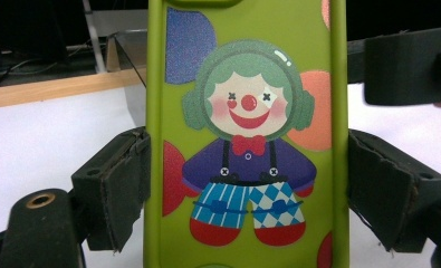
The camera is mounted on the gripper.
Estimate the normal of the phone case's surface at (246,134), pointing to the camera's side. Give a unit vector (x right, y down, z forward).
x=-0.02, y=-0.06, z=-1.00
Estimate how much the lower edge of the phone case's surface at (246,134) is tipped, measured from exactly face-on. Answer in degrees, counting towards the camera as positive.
4
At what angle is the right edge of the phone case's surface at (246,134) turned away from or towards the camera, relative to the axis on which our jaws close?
1 degree towards
